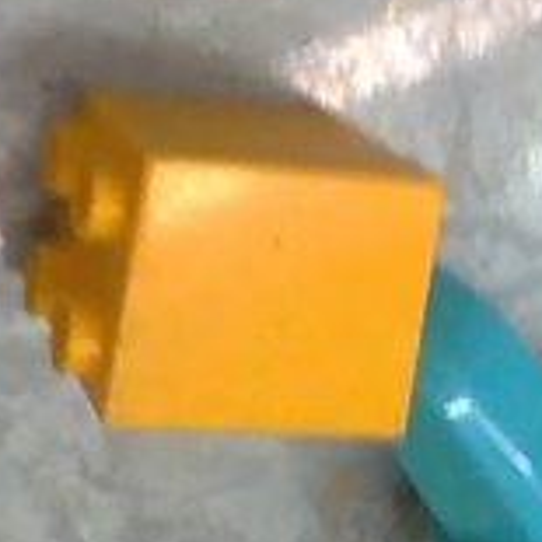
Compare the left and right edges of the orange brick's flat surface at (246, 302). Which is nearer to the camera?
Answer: left
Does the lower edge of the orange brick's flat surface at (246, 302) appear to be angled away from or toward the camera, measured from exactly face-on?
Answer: away
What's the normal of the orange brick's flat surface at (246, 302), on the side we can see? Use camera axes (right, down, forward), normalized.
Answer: [0.36, 0.36, -0.86]
